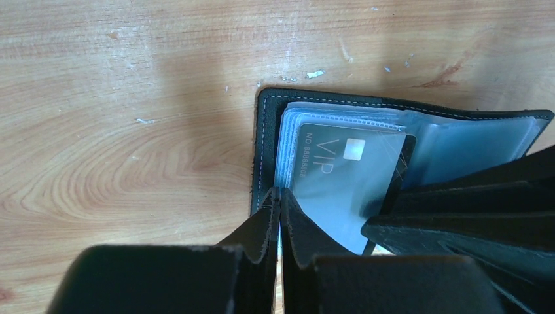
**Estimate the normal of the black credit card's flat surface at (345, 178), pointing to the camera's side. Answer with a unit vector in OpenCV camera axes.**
[-0.05, 0.47, -0.88]

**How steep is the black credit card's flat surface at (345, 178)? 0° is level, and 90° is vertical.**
17 degrees.

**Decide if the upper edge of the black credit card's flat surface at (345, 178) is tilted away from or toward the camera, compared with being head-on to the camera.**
Toward the camera.

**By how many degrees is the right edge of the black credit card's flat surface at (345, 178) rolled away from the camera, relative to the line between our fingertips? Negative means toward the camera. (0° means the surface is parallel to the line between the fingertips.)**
-2

